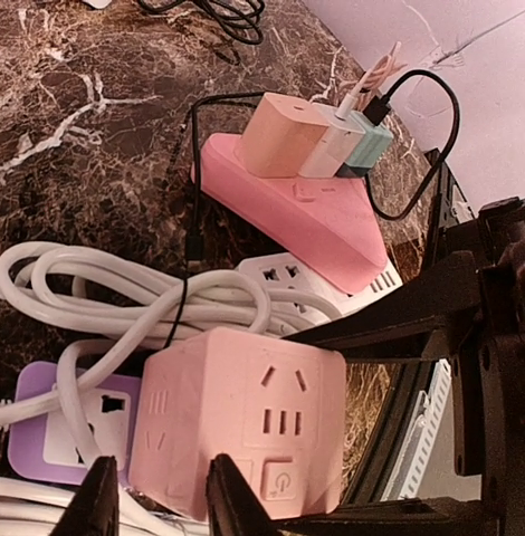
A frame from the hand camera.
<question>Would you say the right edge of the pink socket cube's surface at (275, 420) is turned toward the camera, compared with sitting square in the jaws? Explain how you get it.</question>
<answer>Normal (right, down, forward): (0.58, -0.35, -0.73)
Line between the fingertips: (0.97, -0.02, 0.25)
Result: no</answer>
